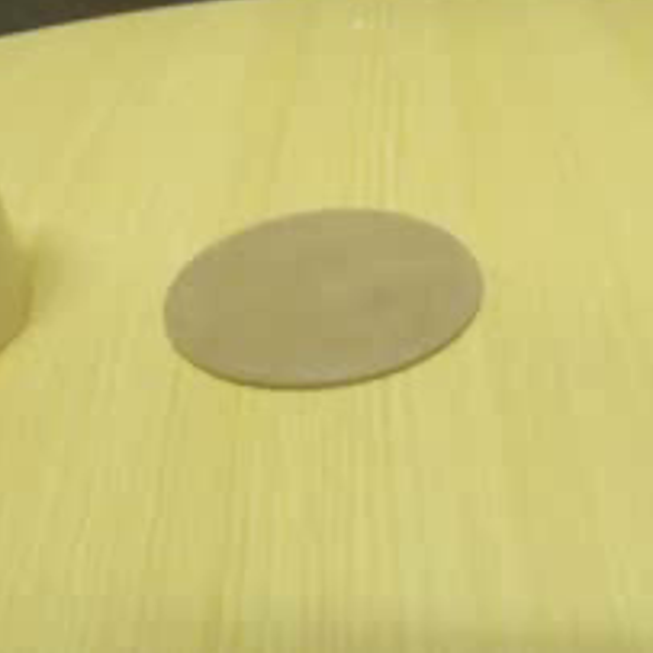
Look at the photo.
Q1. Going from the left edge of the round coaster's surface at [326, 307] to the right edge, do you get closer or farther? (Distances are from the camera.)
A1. Closer

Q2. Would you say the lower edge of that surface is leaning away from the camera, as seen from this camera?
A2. No

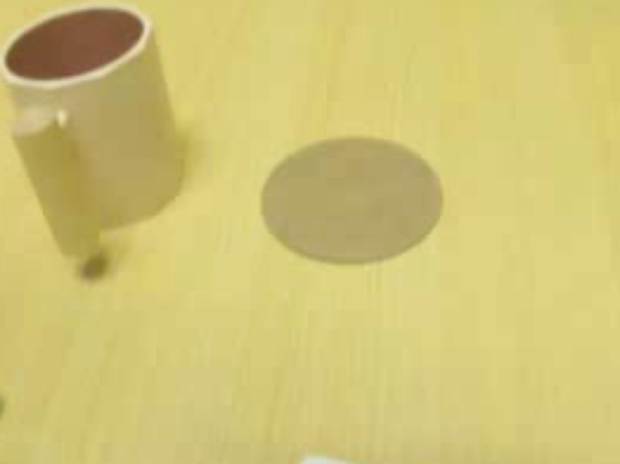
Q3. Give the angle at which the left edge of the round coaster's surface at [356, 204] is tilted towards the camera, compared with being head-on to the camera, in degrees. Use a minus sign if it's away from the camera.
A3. -3

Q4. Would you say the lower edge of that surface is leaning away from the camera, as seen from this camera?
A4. No

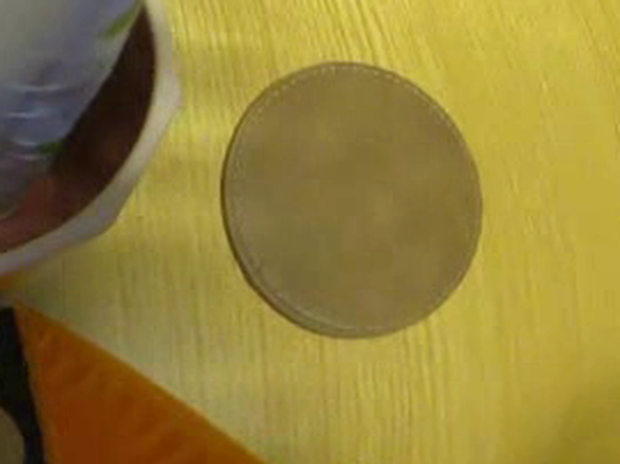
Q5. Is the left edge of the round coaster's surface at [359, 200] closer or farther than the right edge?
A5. Closer

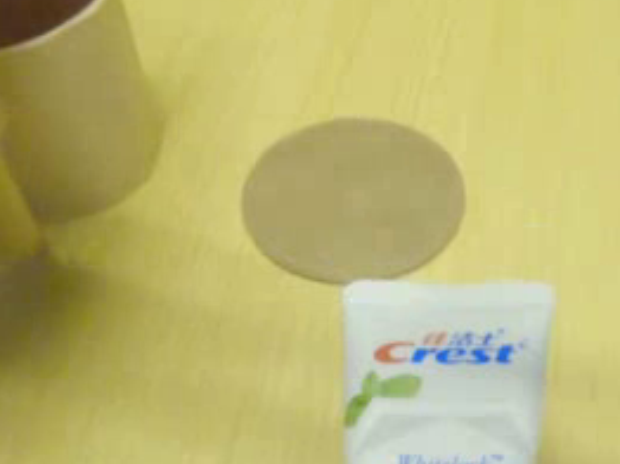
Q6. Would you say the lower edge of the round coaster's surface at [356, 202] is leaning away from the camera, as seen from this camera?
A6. No

